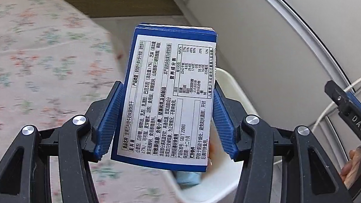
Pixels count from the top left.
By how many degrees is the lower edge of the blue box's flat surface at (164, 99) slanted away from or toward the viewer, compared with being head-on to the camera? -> 6° toward the viewer
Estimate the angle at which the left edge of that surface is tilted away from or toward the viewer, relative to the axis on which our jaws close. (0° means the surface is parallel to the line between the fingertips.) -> 1° away from the viewer
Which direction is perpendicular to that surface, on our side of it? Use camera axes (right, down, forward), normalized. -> (0.07, -0.10, -0.99)
